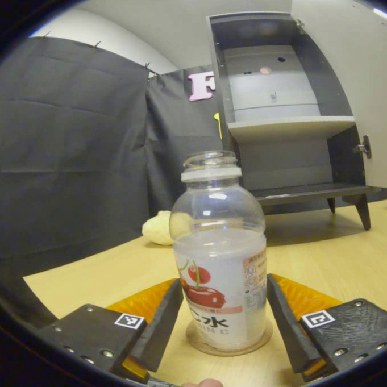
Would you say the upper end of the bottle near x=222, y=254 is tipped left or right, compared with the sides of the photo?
left
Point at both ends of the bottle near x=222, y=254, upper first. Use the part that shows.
x=206, y=151 and x=239, y=352
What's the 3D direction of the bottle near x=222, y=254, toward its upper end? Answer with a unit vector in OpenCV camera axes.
(-0.12, -0.99, 0.05)
